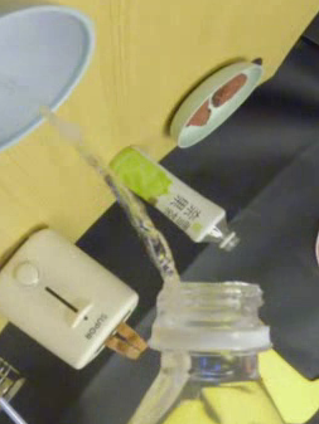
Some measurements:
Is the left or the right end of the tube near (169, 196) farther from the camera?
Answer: Left.
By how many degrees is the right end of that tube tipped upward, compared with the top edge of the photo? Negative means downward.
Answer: -39
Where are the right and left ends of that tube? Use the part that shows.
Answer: (220, 238) and (117, 155)
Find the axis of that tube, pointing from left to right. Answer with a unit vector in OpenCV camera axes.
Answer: (0.71, 0.69, -0.13)
